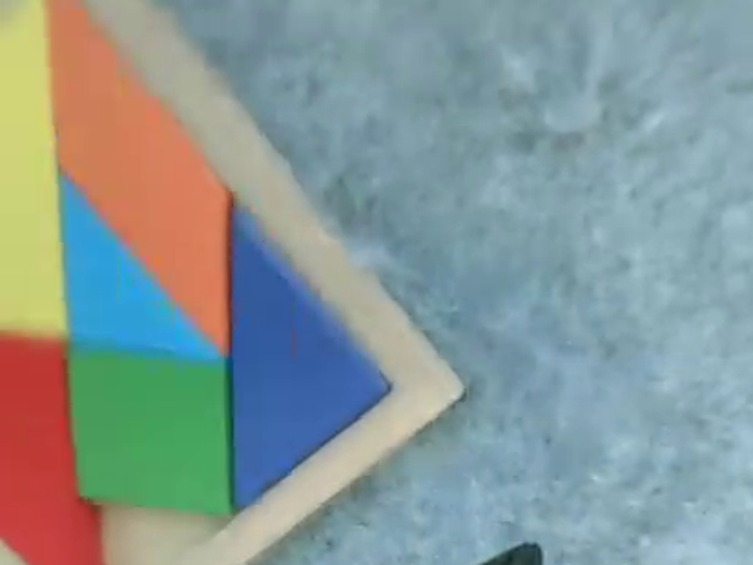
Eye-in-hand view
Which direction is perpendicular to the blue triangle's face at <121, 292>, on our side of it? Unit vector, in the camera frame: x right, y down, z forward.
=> x=-0.33, y=0.14, z=-0.94
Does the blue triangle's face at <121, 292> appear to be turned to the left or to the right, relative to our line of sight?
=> To the left.
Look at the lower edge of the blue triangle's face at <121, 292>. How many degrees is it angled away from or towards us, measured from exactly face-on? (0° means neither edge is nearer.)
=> 11° away from us.
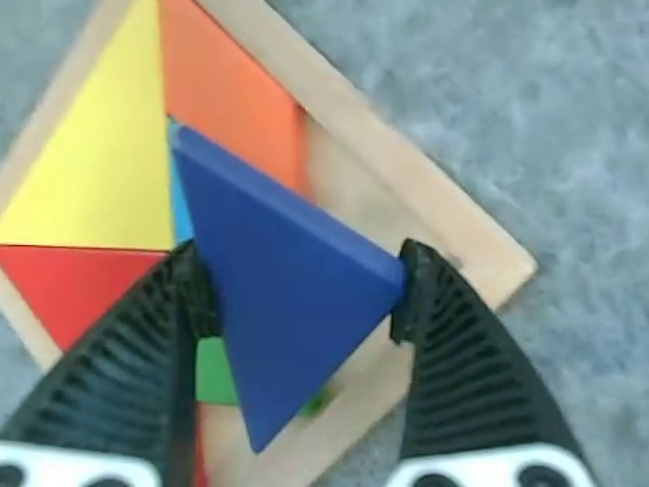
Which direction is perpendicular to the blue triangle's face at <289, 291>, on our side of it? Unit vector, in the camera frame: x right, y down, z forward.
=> x=-0.22, y=0.57, z=-0.79
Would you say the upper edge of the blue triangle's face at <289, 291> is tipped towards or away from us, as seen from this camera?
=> Towards us.
